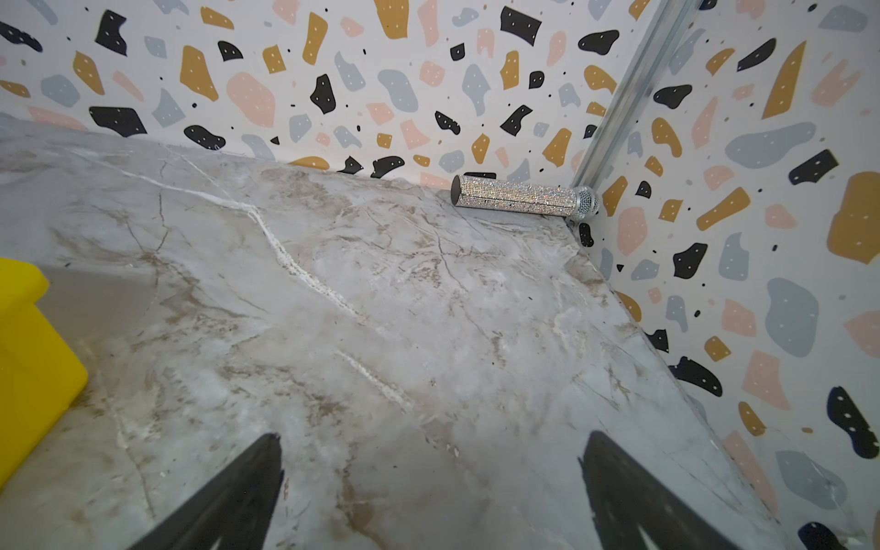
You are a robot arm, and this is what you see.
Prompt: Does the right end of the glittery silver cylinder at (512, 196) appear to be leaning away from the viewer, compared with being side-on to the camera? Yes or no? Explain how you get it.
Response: Ends: right (578, 205); left (451, 188)
Axis, left to right (right, down, forward): x=0.96, y=0.05, z=0.28
Result: yes

